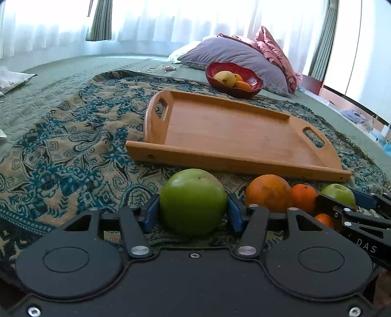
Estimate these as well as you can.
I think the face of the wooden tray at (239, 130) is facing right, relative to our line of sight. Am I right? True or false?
True.
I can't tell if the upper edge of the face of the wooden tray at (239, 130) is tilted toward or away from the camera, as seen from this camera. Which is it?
Away.
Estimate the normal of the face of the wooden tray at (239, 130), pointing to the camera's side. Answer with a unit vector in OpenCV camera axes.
[0.18, -0.79, -0.59]
